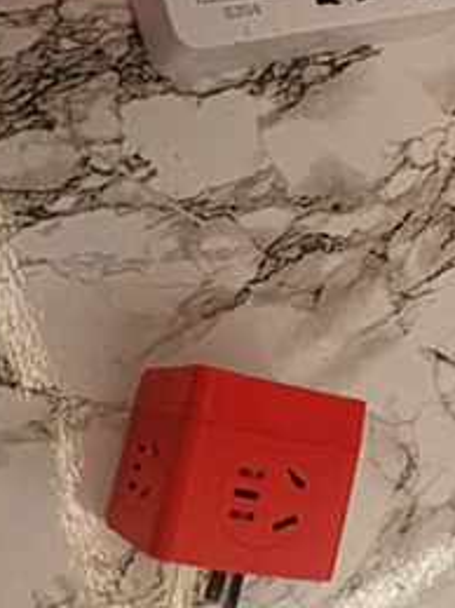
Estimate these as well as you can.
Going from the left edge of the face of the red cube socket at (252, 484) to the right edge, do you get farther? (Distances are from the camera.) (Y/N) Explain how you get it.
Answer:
Normal (right, down, forward): x=0.36, y=-0.10, z=-0.93
Result: Y
